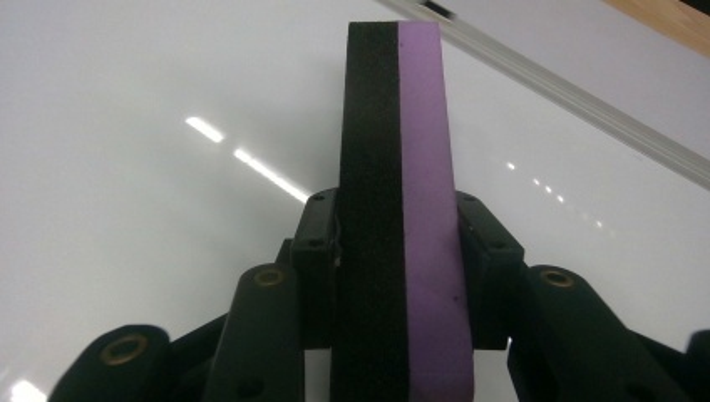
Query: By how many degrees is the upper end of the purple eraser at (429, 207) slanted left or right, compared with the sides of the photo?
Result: Left by 4 degrees.
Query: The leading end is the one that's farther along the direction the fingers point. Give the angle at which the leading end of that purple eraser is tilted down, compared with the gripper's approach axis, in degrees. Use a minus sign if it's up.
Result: -50
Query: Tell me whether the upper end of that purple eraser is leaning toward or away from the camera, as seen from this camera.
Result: Away from the camera.
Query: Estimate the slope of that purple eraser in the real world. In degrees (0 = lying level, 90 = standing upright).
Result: 2 degrees.
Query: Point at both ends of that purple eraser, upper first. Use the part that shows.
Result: (416, 20) and (442, 400)
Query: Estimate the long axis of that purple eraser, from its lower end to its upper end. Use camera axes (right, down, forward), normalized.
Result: (0.01, -0.93, 0.38)
